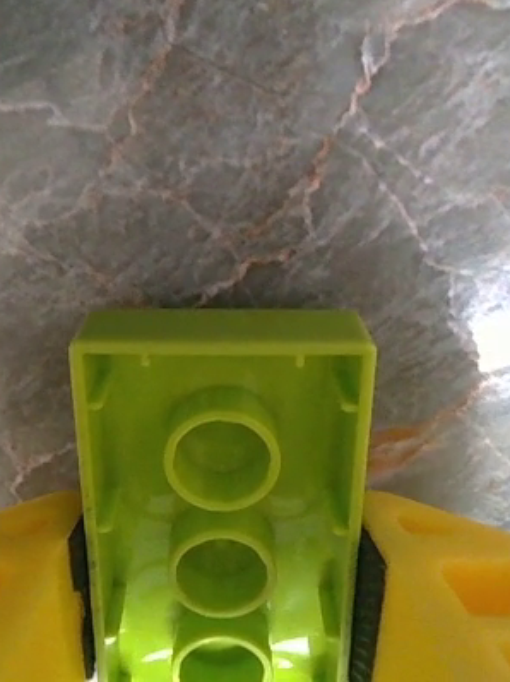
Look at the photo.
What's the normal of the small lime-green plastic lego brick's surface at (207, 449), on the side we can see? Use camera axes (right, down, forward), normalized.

[0.05, 0.39, -0.92]

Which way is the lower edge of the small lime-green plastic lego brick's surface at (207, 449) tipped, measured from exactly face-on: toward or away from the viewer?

Away

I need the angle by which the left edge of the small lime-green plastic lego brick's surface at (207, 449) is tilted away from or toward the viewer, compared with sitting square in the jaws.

1° toward

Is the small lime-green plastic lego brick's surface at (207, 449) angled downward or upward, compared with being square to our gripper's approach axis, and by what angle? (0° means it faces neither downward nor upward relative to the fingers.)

9° up

